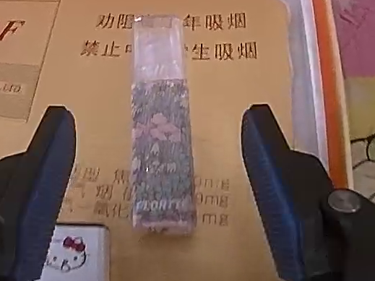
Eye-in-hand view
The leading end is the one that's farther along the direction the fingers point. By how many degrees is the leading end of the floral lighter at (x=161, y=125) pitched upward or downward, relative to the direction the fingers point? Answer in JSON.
{"direction": "up", "degrees": 36}
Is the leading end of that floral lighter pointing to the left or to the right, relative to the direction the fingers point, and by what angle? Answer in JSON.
{"direction": "left", "degrees": 2}
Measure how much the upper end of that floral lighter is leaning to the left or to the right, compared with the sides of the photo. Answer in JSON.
{"direction": "left", "degrees": 1}
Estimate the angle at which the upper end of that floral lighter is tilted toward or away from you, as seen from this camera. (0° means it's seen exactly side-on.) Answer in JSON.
{"direction": "away", "degrees": 24}
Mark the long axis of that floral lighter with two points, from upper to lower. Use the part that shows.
(x=158, y=15) and (x=164, y=235)
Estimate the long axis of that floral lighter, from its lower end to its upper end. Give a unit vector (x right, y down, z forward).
[-0.05, -0.93, 0.35]
